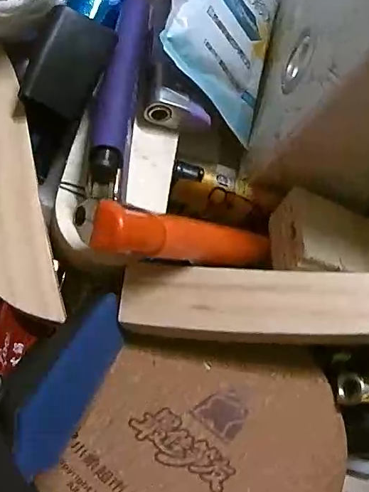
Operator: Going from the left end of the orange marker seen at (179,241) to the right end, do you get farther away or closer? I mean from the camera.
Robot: Farther away.
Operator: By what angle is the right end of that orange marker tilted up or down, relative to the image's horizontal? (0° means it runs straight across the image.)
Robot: Down by 8 degrees.
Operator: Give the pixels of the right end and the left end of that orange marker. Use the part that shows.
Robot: (269,252) and (91,227)
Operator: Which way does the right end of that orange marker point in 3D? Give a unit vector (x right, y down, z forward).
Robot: (0.68, 0.08, 0.73)
